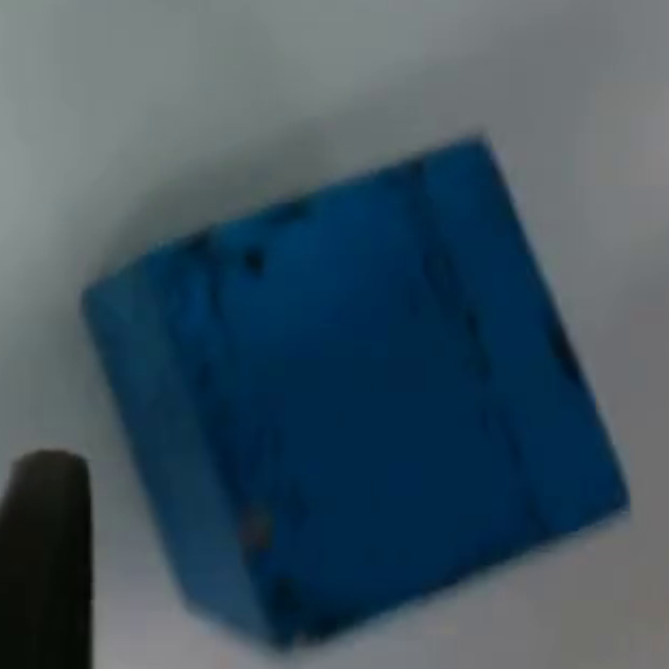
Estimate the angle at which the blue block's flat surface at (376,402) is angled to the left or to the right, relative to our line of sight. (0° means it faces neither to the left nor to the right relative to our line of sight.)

22° to the right.

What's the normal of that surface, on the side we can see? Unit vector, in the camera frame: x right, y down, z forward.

[0.35, -0.11, -0.93]

